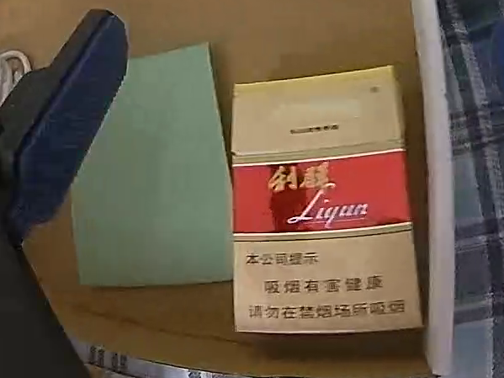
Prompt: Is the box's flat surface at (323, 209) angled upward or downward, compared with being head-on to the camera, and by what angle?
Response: 5 degrees upward

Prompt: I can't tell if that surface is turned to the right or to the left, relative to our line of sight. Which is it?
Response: to the left

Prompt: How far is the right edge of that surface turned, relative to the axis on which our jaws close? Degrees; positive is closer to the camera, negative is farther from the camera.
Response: 15

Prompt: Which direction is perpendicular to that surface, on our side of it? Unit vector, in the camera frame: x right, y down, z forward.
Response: (-0.34, -0.13, -0.93)

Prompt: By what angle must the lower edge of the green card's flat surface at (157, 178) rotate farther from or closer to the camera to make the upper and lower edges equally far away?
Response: turn it 7 degrees farther from the camera

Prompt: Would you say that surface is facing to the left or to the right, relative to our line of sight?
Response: to the left

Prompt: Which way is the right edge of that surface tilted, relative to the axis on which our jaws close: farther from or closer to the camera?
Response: closer to the camera

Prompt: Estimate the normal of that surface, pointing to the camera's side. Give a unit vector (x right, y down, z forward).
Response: (-0.29, -0.07, -0.95)

